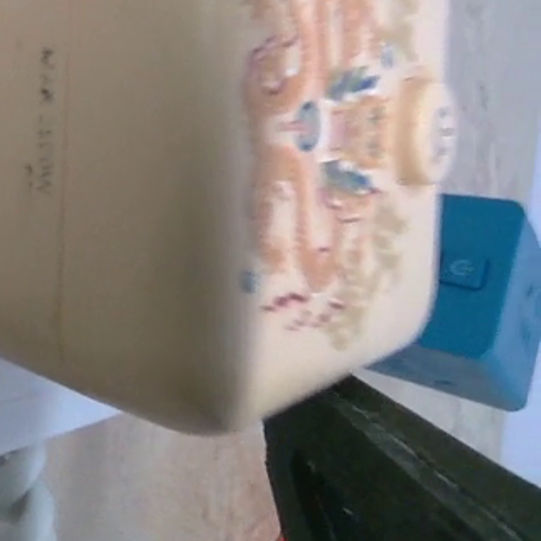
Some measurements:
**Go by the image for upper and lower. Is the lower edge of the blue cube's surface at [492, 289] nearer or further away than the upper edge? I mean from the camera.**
nearer

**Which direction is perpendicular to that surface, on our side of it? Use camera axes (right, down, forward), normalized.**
[-0.32, -0.34, -0.88]

